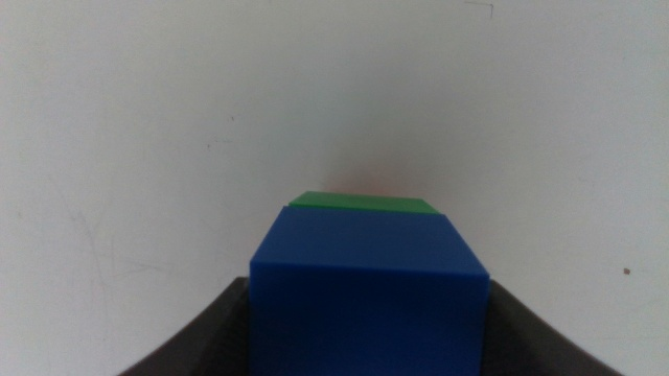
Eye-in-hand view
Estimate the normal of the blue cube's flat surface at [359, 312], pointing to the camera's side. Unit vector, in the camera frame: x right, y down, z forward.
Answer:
[0.03, 0.07, -1.00]
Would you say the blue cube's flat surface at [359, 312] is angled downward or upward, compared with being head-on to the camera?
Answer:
downward
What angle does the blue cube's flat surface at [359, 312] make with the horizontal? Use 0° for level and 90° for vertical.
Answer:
4 deg
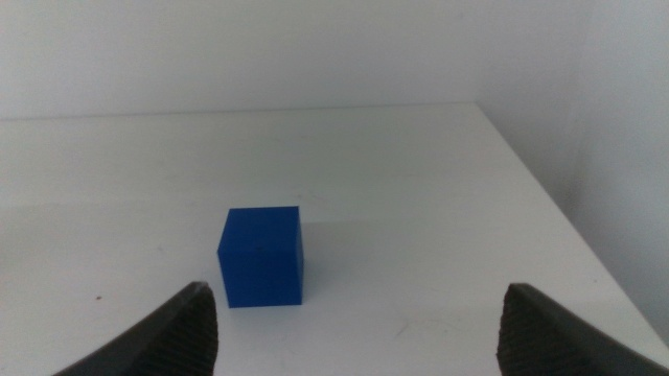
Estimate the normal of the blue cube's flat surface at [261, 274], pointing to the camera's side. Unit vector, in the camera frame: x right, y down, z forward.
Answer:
[0.05, 0.55, -0.83]
